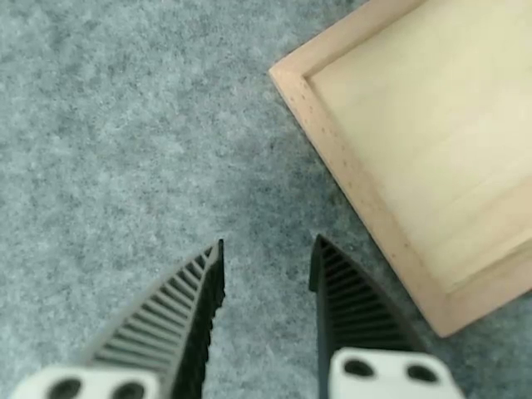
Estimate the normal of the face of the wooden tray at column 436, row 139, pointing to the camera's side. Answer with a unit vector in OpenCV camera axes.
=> x=-0.09, y=-0.01, z=-1.00
